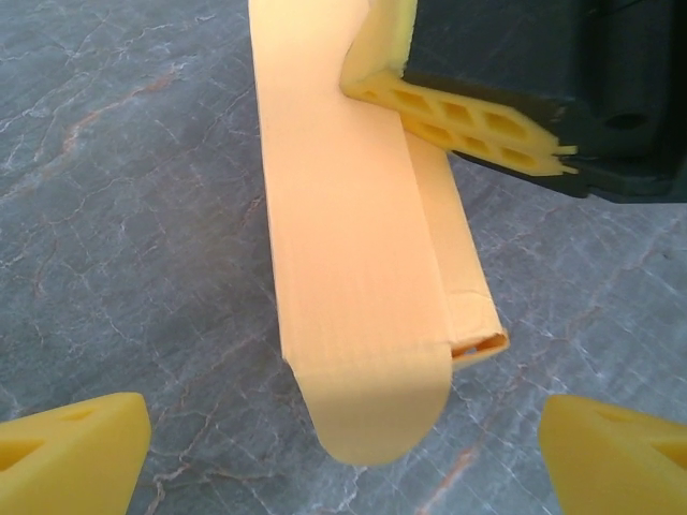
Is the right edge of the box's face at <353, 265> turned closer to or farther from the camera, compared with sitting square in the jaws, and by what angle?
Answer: closer to the camera by 3 degrees
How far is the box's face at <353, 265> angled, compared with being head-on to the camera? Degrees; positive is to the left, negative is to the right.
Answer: 3
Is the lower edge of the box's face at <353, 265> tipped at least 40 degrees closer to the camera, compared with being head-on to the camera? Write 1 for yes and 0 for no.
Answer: 0
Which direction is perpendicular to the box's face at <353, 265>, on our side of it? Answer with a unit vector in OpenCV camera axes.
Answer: x=-0.08, y=-0.32, z=-0.95
